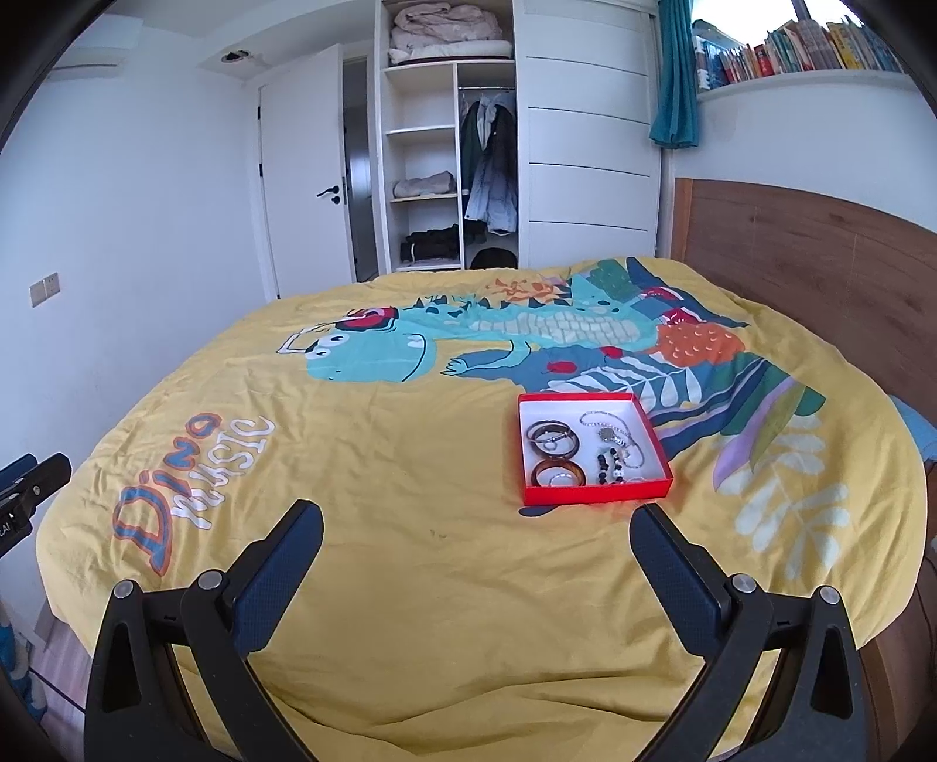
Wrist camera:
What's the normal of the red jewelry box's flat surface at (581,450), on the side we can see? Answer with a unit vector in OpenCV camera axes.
(-0.06, -0.84, -0.53)
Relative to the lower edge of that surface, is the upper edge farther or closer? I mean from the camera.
Farther.
